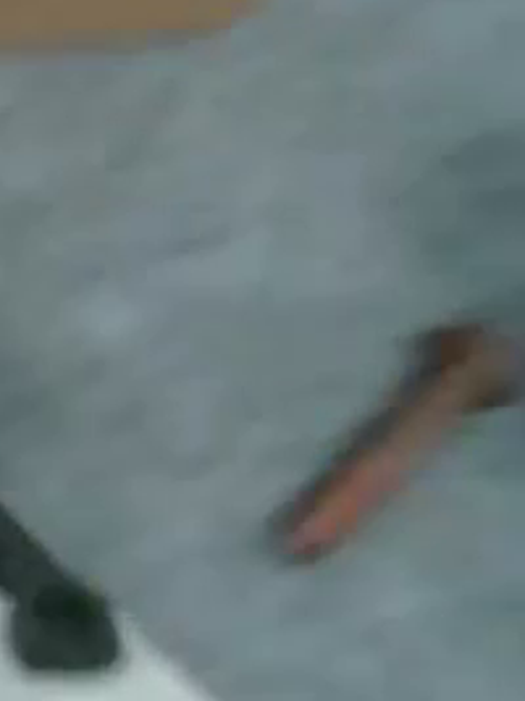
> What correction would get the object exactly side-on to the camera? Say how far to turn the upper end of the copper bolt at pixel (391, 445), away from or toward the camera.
turn it toward the camera by 39 degrees
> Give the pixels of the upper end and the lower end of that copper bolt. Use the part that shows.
(494, 333) and (290, 553)
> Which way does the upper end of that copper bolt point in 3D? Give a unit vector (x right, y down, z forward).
[0.55, -0.56, 0.62]
